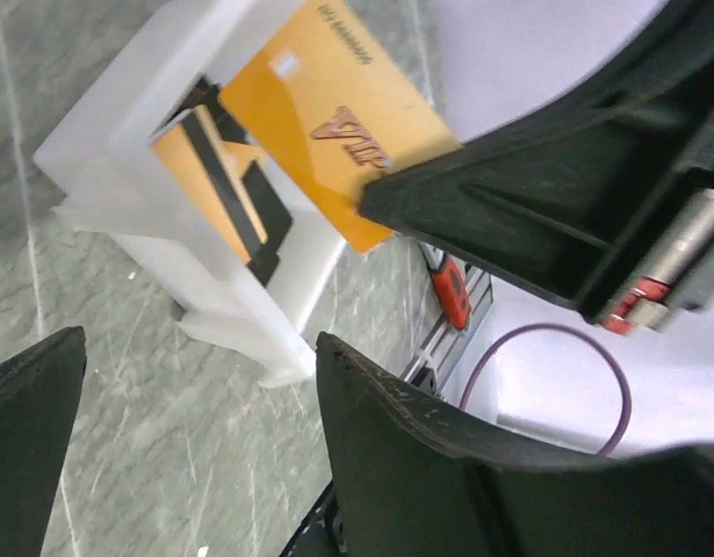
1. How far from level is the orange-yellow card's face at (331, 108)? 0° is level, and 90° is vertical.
61°
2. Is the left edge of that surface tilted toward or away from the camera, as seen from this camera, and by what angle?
away by 2°
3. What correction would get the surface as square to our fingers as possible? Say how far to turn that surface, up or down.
turn it down by 26°
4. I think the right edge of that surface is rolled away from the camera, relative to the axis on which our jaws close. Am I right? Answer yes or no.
no
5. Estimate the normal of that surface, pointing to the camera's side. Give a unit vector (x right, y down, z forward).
(0.00, 0.40, -0.91)
